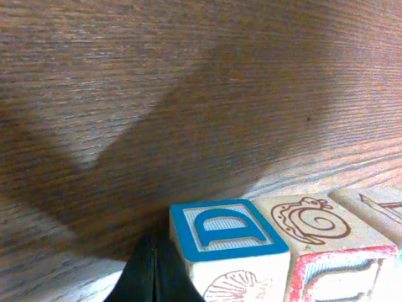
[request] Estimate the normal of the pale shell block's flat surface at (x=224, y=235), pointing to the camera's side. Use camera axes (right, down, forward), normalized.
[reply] [0.04, -0.94, -0.34]
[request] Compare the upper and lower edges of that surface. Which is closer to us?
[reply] the lower edge
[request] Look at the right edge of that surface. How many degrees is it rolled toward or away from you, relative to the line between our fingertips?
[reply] 2° toward me
